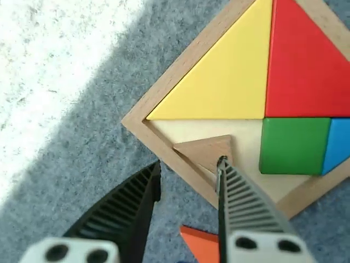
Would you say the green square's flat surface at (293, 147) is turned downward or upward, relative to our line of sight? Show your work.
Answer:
Normal (right, down, forward): (-0.12, 0.31, -0.94)
Result: downward
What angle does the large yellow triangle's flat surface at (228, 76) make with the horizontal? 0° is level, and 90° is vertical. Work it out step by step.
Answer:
Normal (right, down, forward): (-0.13, 0.29, -0.95)
Up: (-0.11, 0.30, -0.95)
Result: 1°
